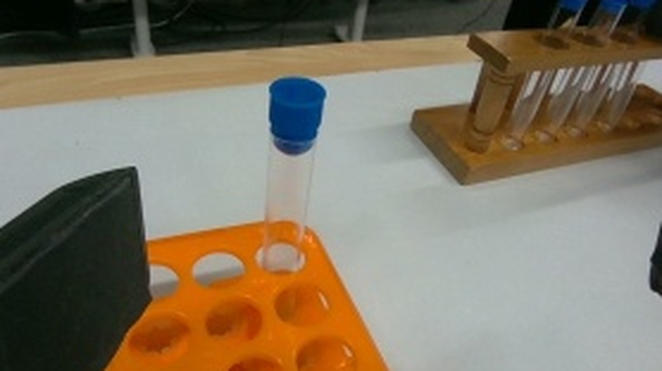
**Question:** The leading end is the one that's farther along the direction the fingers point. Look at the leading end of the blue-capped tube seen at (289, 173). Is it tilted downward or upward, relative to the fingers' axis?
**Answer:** down

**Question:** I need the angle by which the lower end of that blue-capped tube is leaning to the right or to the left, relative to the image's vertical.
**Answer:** 6 degrees left

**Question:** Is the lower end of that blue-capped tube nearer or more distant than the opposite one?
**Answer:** more distant

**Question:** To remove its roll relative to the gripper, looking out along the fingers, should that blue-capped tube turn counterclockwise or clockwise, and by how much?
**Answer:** turn it 9 degrees CCW

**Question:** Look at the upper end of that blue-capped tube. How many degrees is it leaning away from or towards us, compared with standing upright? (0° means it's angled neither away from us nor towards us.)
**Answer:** 0 degrees

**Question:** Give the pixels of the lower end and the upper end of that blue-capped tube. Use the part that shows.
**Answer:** (280, 271) and (299, 77)

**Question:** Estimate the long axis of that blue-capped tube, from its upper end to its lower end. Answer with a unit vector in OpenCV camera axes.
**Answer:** (-0.12, 0.77, 0.63)

